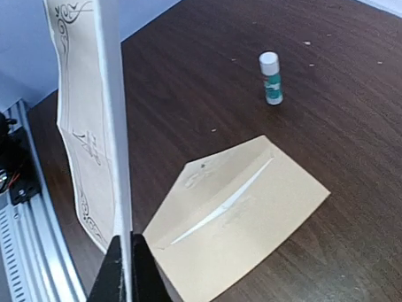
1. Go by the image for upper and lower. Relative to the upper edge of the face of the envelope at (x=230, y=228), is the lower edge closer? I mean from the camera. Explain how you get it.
Normal (right, down, forward): [-0.23, -0.49, -0.84]
Result: yes
